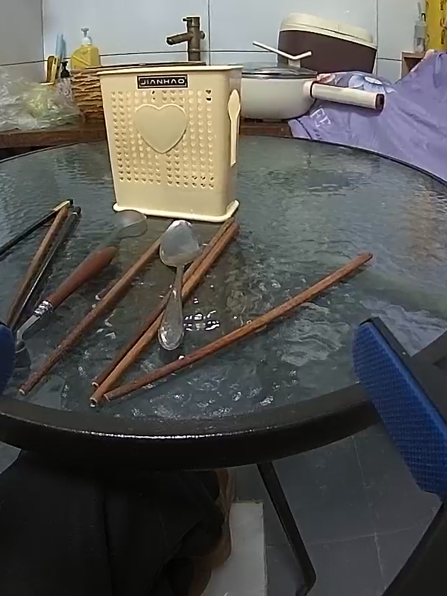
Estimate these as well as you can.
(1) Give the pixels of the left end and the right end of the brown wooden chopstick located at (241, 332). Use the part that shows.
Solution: (104, 398) and (371, 254)
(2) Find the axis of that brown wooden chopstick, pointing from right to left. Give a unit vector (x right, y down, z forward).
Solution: (-0.77, 0.36, -0.52)
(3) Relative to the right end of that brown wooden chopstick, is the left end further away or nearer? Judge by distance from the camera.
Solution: nearer
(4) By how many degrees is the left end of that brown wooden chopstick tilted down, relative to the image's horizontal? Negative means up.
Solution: 28
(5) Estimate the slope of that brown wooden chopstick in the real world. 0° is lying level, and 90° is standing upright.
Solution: 1 degree
